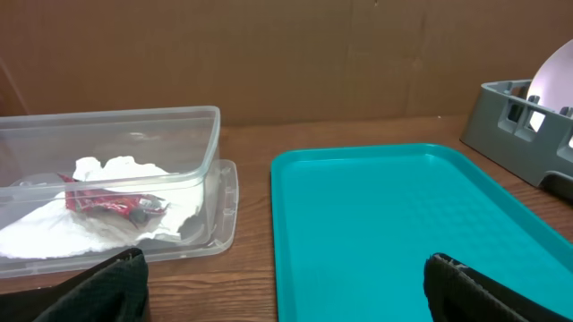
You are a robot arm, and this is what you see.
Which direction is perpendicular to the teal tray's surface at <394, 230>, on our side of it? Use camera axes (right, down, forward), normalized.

(-0.02, -0.86, -0.50)

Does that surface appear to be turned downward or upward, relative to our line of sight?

upward

